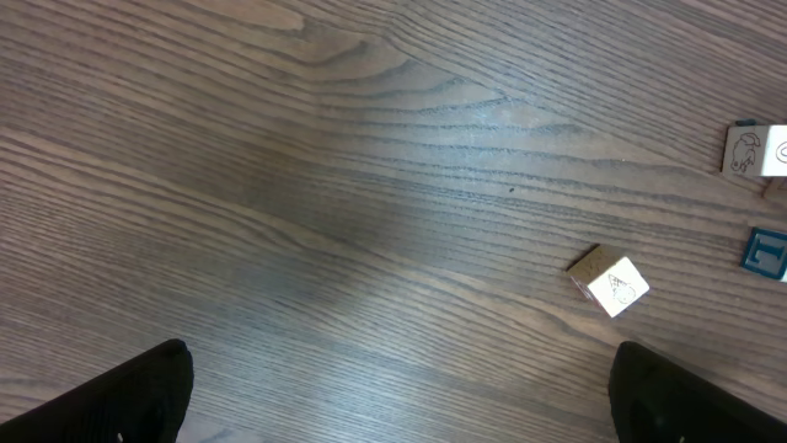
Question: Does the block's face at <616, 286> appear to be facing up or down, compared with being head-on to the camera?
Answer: down

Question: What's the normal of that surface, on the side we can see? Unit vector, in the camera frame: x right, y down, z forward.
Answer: (0.05, 0.19, -0.98)

